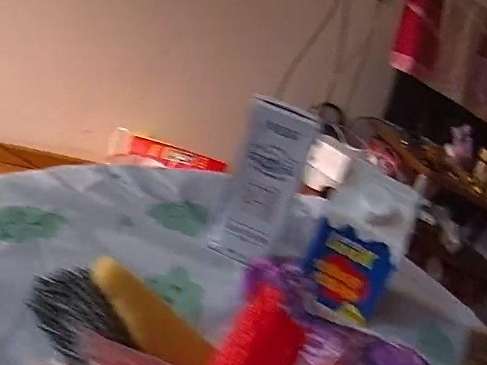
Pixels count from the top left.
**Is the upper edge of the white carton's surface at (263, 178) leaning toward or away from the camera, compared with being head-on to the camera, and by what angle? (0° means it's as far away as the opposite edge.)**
17 deg toward

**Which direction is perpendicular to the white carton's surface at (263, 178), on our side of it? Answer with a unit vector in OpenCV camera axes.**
[-0.16, 0.30, -0.94]

